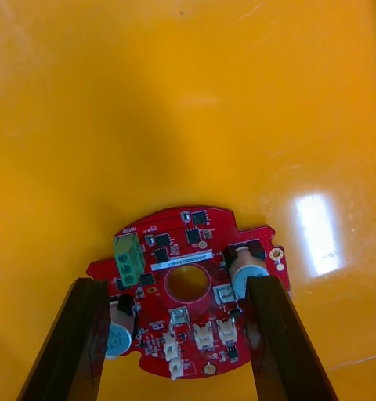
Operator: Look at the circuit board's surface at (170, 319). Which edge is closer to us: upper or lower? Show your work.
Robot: Normal (right, down, forward): (0.06, 0.40, -0.92)
Result: Upper
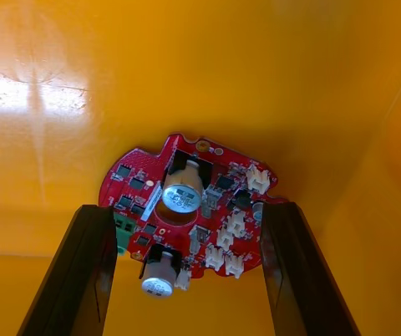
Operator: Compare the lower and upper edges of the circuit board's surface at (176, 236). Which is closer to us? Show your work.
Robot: Normal (right, down, forward): (-0.09, 0.67, -0.74)
Result: Upper
